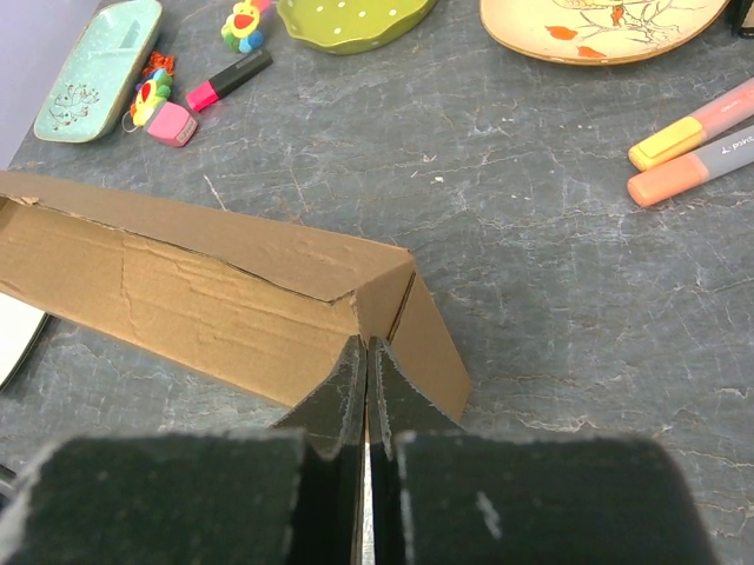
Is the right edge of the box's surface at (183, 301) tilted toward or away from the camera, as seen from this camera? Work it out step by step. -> Normal (right, down, forward): x=-0.28, y=-0.42, z=-0.86
Result: toward
